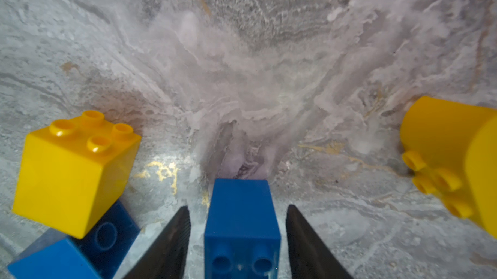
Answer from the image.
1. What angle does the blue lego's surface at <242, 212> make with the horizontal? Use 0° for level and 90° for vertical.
88 degrees
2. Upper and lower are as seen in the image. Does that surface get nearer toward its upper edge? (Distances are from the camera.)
no
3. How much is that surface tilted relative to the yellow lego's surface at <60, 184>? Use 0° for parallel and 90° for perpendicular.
87 degrees
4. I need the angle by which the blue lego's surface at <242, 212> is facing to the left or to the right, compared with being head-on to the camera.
5 degrees to the right
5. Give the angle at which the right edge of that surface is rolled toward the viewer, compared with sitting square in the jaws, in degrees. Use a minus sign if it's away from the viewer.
-3
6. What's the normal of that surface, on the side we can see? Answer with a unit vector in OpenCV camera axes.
x=0.07, y=-0.92, z=-0.40
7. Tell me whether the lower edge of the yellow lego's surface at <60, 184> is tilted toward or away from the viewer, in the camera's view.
away from the viewer
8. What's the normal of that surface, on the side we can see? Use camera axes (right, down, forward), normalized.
x=0.05, y=0.35, z=-0.93
